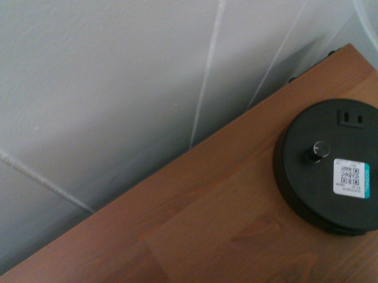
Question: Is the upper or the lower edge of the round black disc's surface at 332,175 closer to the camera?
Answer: The lower edge.

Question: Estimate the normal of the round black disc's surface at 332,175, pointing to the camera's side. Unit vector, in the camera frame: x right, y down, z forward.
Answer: x=0.06, y=-0.32, z=-0.94

